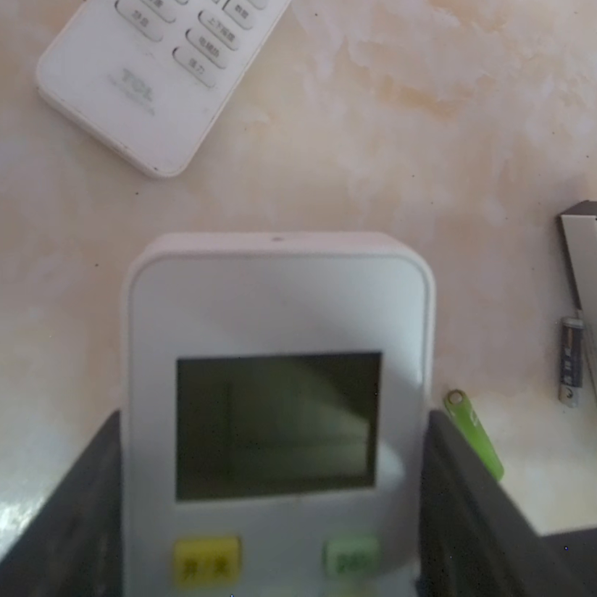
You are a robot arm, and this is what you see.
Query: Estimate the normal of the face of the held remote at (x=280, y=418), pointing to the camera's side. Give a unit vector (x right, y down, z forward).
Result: [0.16, 0.33, -0.93]
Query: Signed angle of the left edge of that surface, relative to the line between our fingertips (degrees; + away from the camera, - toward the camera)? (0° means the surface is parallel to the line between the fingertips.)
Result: -6
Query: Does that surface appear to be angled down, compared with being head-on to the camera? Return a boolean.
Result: true
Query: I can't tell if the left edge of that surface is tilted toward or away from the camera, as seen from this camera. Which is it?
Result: toward
